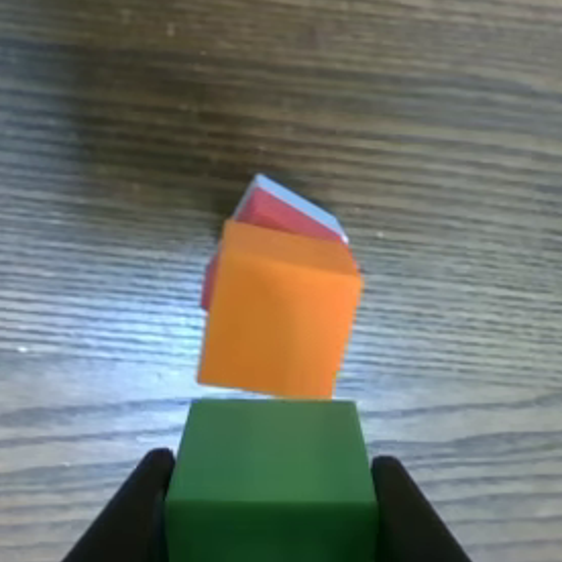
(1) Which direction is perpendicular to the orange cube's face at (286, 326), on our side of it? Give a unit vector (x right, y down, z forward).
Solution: x=0.04, y=0.26, z=-0.97
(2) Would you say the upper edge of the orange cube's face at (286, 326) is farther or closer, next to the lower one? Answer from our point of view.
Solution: Closer
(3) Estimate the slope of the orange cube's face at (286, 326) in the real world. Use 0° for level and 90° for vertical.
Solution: 3°
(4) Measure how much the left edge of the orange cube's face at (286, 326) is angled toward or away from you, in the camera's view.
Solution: 3° toward me
